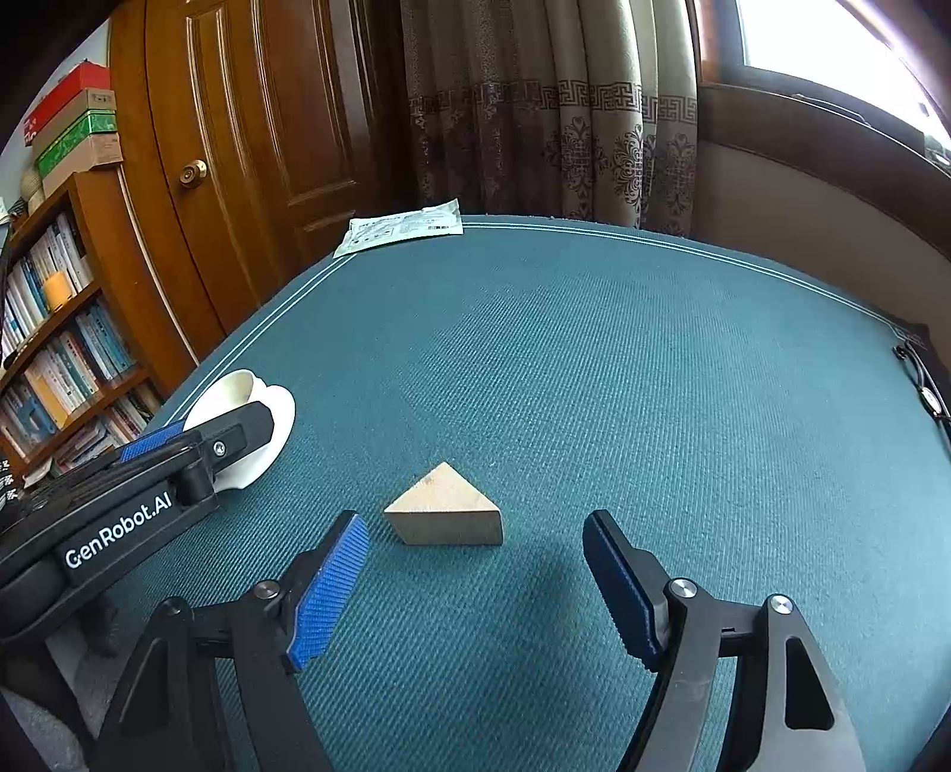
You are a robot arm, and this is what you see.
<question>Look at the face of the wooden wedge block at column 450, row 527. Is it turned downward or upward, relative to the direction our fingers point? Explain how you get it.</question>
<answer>Normal (right, down, forward): x=-0.02, y=0.68, z=-0.73
Fingers: x=0.01, y=-0.17, z=0.99
Result: Downward</answer>
